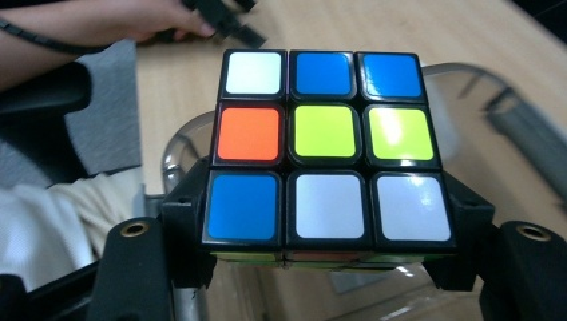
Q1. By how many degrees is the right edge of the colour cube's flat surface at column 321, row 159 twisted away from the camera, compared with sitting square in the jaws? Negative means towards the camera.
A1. -1

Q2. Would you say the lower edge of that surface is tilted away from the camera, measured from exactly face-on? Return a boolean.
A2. False

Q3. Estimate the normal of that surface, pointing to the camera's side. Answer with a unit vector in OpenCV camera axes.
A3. (-0.01, -0.38, -0.92)

